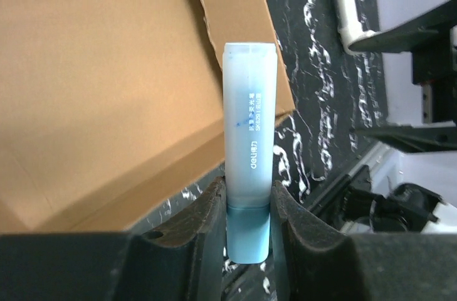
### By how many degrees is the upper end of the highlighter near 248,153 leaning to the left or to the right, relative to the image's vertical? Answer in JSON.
{"direction": "none", "degrees": 0}

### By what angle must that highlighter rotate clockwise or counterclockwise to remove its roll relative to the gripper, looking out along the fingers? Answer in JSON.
{"turn": "none", "degrees": 0}

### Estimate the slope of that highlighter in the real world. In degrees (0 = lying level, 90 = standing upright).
9 degrees

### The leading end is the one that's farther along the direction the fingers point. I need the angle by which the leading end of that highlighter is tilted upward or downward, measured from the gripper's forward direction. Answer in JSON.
{"direction": "up", "degrees": 60}

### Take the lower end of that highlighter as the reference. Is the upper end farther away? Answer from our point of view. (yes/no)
no

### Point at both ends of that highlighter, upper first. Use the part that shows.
248,42 and 248,263

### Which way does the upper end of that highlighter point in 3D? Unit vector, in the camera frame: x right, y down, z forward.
x=-0.03, y=-0.94, z=-0.34

